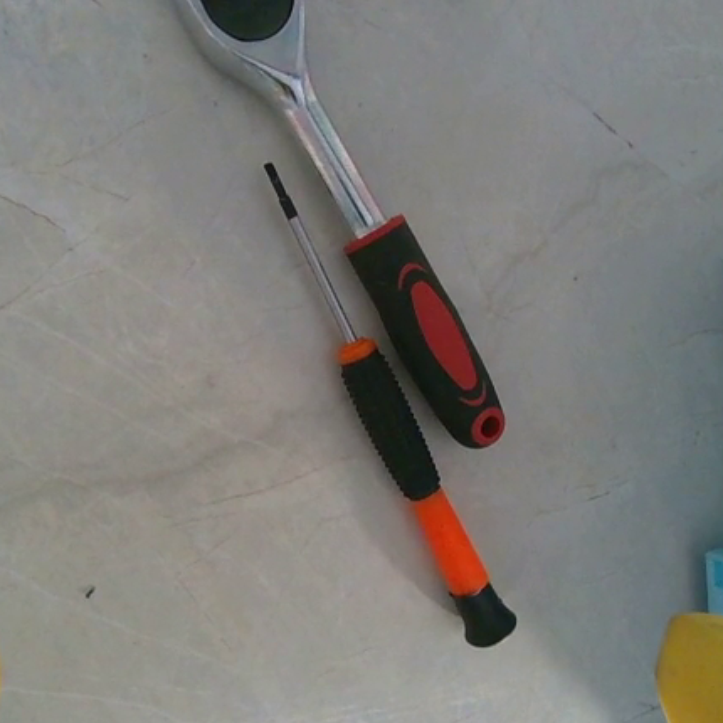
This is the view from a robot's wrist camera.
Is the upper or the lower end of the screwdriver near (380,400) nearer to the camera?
upper

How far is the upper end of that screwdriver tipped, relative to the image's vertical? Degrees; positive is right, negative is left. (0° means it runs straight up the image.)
-25

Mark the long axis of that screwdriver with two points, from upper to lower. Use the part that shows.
(266,163) and (495,643)

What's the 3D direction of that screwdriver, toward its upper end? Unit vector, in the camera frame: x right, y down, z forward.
x=-0.43, y=-0.90, z=-0.10

